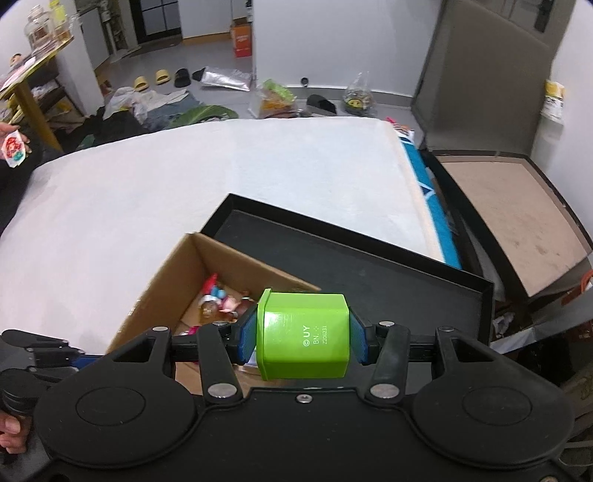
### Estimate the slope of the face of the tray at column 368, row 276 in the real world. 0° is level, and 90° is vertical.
2°

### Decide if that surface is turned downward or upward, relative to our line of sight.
upward

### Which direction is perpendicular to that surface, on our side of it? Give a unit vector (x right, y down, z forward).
x=-0.02, y=-0.51, z=-0.86

